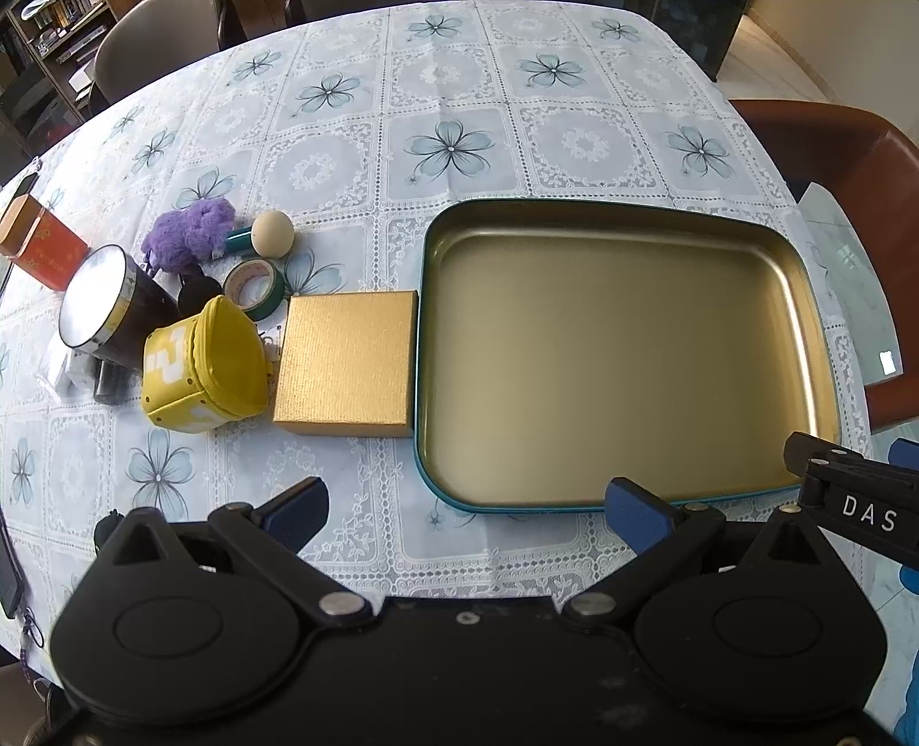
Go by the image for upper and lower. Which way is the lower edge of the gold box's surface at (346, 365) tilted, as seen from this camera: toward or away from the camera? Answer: toward
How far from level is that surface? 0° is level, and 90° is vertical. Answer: 0 degrees
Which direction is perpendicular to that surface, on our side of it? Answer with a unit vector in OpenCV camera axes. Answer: (-0.05, -0.31, -0.95)
